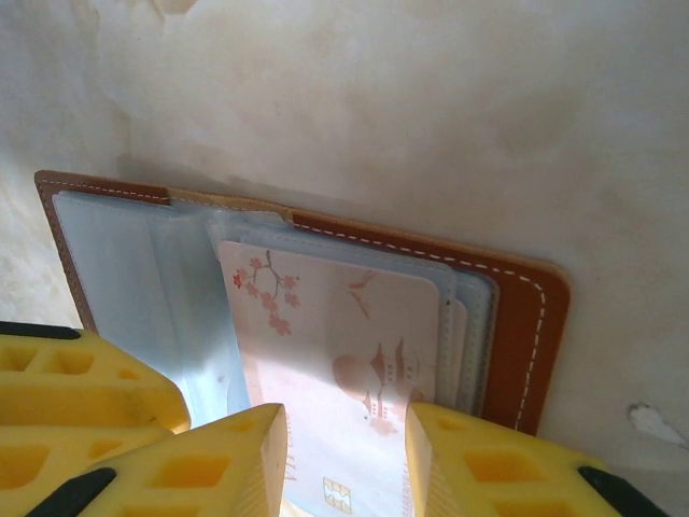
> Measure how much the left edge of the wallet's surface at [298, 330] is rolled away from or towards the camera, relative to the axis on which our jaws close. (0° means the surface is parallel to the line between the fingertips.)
away from the camera by 29 deg
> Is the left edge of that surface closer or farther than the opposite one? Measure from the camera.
farther
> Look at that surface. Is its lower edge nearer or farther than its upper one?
farther
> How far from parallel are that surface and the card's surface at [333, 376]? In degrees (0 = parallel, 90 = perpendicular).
1 deg
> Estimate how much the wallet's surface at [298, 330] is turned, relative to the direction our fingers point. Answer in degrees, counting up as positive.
0
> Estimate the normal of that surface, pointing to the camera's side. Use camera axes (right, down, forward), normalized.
[-0.48, 0.38, -0.79]
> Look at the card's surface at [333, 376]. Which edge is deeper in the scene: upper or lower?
the lower edge
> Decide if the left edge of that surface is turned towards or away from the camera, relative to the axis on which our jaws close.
away from the camera
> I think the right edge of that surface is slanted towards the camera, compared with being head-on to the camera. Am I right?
yes
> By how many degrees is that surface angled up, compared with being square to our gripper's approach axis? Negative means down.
-2
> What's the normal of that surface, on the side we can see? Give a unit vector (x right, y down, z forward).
[-0.48, 0.40, -0.78]
